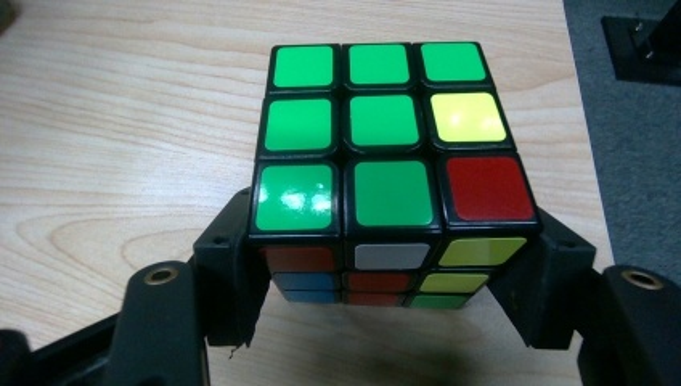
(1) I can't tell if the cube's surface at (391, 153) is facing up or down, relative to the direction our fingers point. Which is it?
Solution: up
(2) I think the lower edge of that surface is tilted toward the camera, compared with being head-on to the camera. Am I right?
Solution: yep
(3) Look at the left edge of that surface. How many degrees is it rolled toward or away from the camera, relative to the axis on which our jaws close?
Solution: 3° away from the camera
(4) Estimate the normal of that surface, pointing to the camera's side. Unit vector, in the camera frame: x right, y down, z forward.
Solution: (-0.05, -0.42, -0.91)
